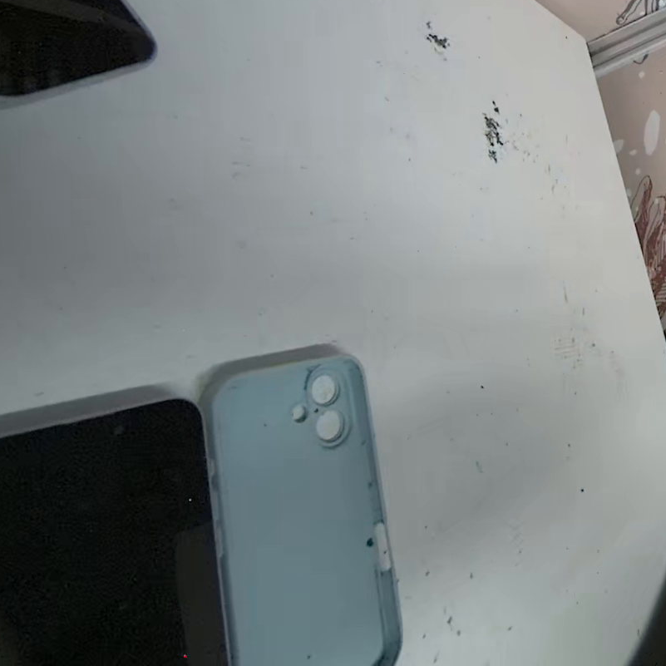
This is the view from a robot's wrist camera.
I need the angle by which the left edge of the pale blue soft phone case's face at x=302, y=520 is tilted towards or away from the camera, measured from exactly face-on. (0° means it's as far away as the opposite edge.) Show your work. Normal (right, down, forward): x=0.63, y=-0.26, z=-0.73
Result: 38° towards
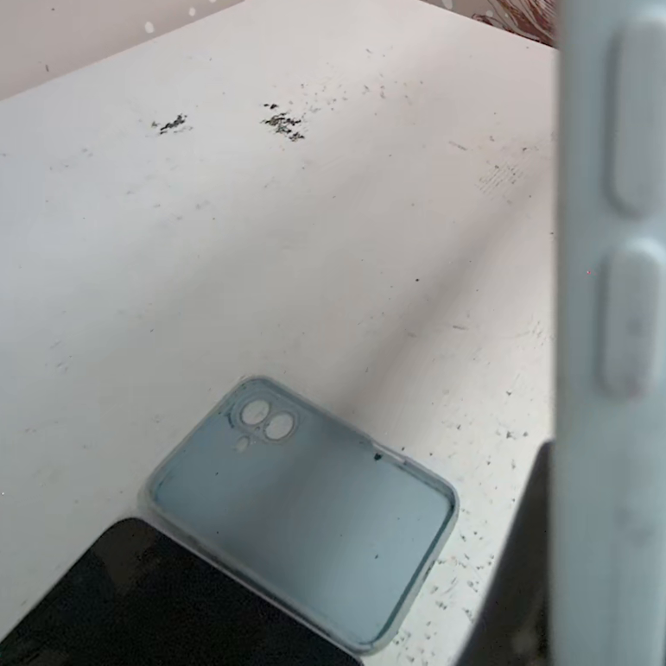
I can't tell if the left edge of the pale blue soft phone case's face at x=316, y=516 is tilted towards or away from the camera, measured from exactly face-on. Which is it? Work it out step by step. Normal (right, down, forward): x=-0.14, y=-0.61, z=-0.78
Result: away
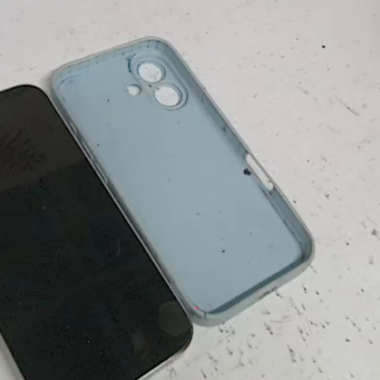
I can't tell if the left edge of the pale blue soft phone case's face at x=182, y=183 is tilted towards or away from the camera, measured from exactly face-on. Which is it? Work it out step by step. Normal (right, down, forward): x=0.22, y=-0.55, z=-0.80
Result: towards
